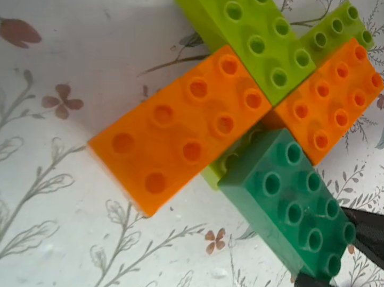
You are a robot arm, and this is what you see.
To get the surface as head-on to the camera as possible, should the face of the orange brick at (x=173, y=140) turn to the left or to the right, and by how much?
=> turn it left by 14 degrees
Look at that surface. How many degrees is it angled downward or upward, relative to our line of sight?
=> up by 2 degrees
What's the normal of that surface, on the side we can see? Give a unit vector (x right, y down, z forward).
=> [0.29, -0.02, -0.96]
